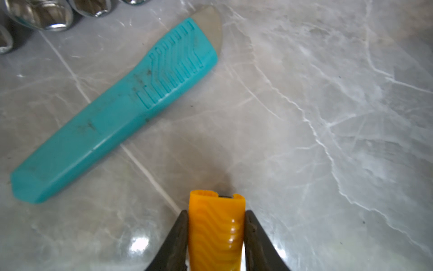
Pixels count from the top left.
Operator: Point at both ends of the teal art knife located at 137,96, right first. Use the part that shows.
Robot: 222,21 and 19,199
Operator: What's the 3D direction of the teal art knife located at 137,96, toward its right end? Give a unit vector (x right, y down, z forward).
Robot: [0.74, -0.66, 0.08]
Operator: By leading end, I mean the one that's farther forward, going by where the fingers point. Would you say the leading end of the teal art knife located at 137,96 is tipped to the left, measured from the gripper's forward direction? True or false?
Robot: false
